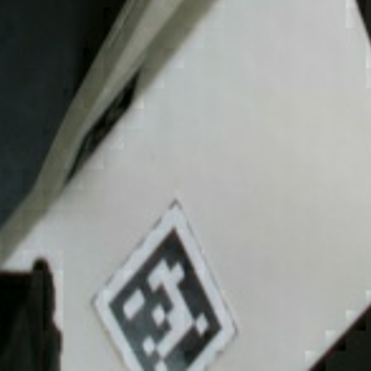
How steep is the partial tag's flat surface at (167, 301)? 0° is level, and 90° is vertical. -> 3°
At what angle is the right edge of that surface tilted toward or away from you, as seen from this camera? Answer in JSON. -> {"direction": "toward", "degrees": 2}
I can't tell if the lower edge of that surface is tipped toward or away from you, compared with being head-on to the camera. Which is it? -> away
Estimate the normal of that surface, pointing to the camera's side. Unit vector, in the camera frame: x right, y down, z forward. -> x=0.00, y=0.41, z=-0.91
